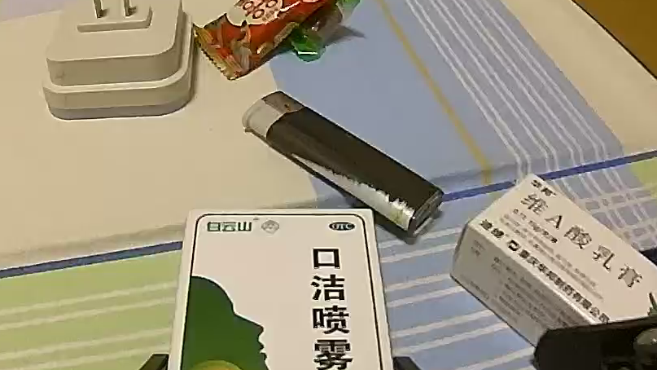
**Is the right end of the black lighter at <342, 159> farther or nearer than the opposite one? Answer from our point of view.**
nearer

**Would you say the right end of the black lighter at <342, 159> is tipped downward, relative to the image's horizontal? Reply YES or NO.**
YES

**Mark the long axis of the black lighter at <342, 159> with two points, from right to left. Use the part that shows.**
<432, 216> and <251, 102>

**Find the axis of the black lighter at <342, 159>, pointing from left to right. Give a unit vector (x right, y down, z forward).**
(0.77, 0.50, -0.40)

